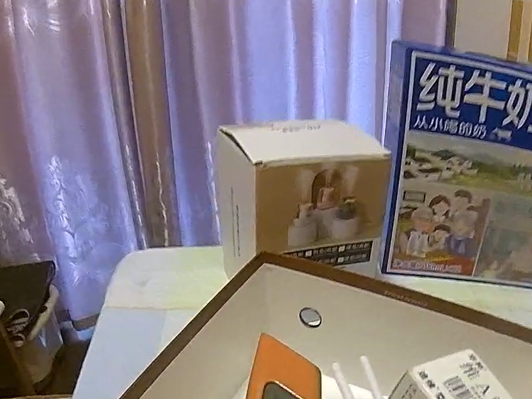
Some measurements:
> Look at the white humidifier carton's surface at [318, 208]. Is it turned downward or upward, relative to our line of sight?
Downward
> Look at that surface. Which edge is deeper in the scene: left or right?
The right edge
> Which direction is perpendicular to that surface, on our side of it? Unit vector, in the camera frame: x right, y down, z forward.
(0.31, 0.38, -0.87)
